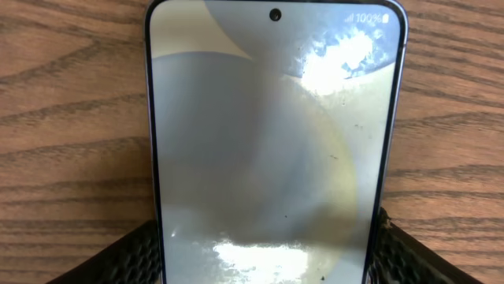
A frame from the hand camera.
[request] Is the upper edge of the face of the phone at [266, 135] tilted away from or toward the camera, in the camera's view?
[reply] Toward.
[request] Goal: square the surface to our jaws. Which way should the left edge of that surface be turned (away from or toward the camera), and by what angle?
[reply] Turn it 1 deg away from the camera.
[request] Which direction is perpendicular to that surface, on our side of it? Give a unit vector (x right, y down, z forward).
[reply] [0.01, 0.25, -0.97]
